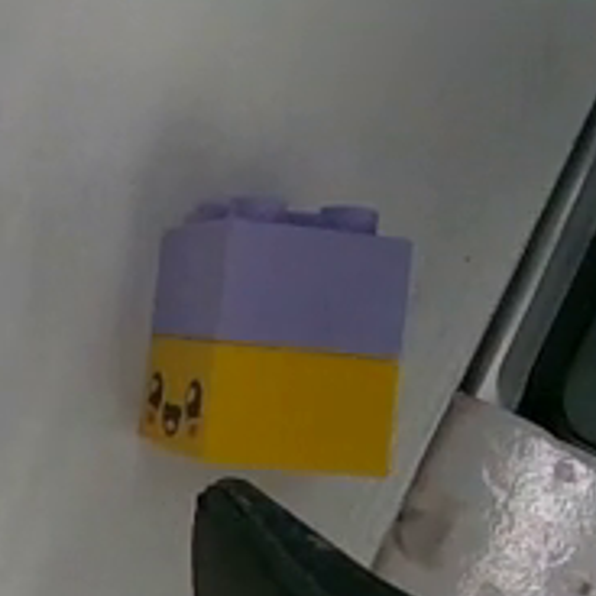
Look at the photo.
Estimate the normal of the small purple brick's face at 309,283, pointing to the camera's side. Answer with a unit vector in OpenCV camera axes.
x=0.38, y=-0.05, z=-0.92
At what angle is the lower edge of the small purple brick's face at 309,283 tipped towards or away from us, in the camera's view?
4 degrees towards us
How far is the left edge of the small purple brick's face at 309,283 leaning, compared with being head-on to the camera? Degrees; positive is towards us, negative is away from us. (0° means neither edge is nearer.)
23
